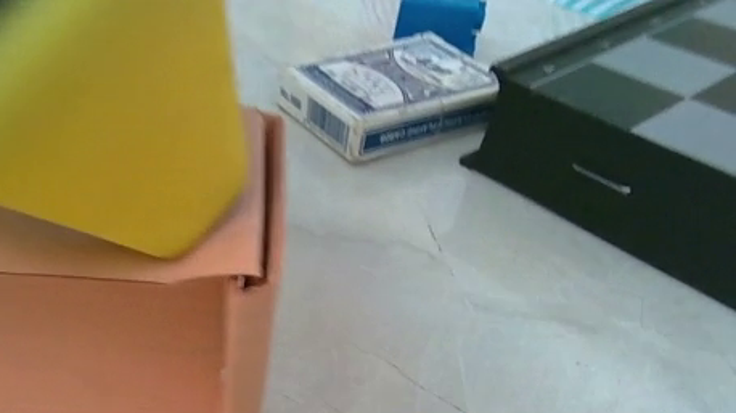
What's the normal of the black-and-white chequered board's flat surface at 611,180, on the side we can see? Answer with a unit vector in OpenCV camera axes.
[-0.68, 0.32, -0.67]
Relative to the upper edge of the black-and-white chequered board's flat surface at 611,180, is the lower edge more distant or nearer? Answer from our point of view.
more distant
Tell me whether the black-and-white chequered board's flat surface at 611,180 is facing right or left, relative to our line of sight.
left
